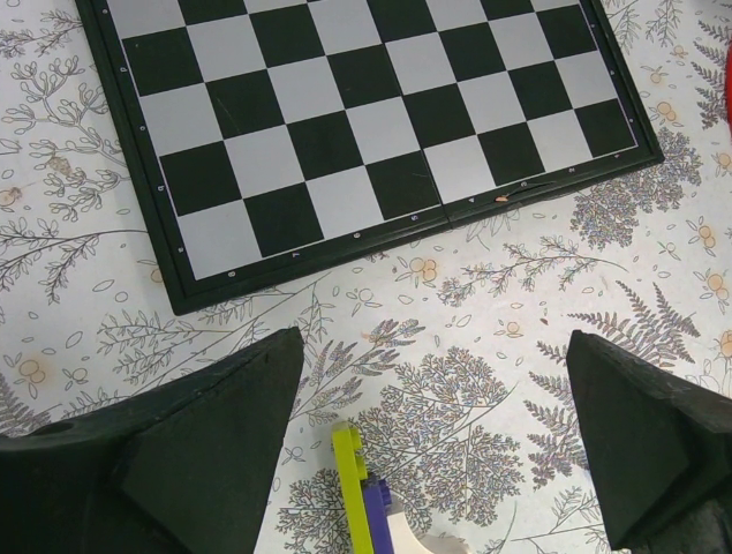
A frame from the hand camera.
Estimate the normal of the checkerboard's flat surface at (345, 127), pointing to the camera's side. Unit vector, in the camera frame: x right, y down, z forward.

x=0.06, y=-0.15, z=-0.99

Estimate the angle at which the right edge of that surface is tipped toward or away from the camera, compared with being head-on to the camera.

away by 2°

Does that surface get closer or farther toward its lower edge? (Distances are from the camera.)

closer

